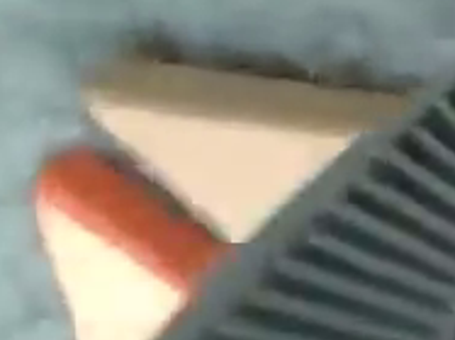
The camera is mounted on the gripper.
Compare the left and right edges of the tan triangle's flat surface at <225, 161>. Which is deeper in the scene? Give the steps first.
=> Normal (right, down, forward): [-0.34, 0.64, -0.69]
Result: the left edge
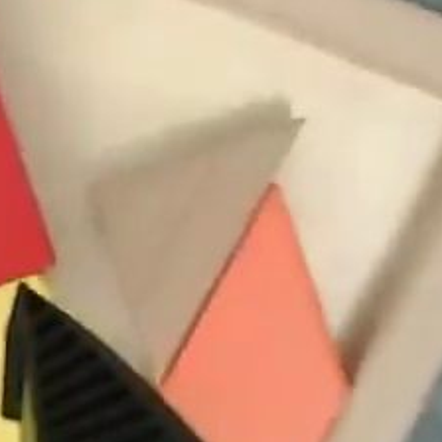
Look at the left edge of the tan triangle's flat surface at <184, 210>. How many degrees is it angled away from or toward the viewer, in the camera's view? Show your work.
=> Normal (right, down, forward): [0.11, -0.01, -0.99]
Result: toward the viewer by 4°
